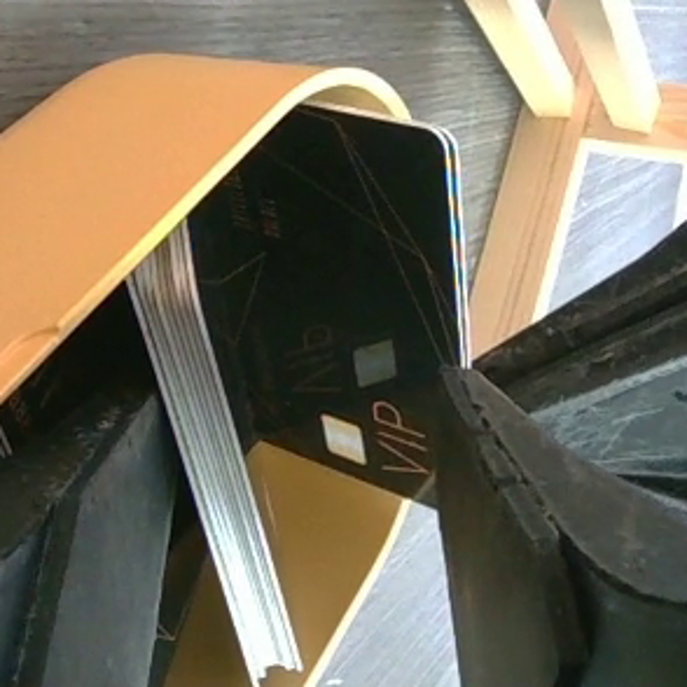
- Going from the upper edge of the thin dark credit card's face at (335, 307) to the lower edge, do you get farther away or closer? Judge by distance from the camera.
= farther away
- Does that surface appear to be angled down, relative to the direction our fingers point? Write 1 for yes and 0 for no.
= 0
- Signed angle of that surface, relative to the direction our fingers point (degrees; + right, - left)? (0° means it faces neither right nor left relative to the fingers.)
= -28
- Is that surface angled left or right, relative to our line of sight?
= left
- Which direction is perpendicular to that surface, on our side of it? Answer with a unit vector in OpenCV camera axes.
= x=-0.44, y=0.51, z=-0.74
